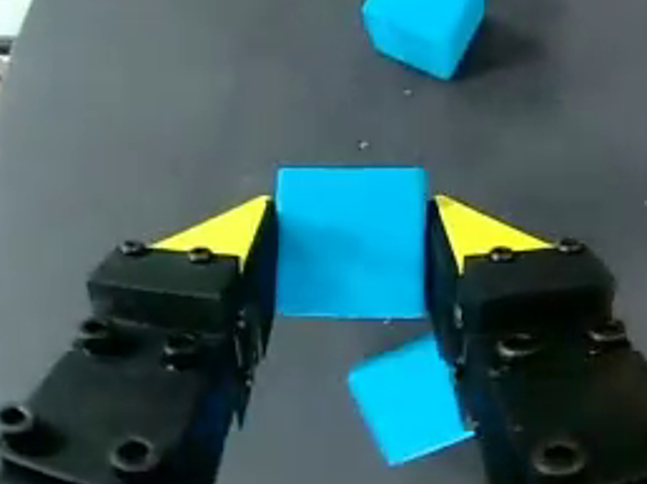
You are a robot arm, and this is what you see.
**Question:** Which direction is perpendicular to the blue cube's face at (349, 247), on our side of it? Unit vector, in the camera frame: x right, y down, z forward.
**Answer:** (-0.14, 0.00, -0.99)

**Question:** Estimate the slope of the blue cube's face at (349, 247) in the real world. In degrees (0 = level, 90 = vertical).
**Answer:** 8°

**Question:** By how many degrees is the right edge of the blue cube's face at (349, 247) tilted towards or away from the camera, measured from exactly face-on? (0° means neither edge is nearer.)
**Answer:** 6° towards

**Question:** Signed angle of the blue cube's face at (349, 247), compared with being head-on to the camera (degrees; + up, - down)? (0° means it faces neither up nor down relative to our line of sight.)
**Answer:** 0

